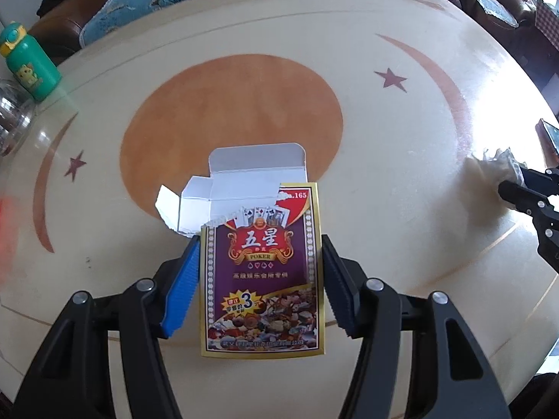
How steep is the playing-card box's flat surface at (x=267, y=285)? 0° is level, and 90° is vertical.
4°
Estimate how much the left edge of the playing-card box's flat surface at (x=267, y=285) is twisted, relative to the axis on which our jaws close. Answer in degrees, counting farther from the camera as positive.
4
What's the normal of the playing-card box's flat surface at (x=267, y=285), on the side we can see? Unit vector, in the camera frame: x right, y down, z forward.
[0.02, -0.27, -0.96]
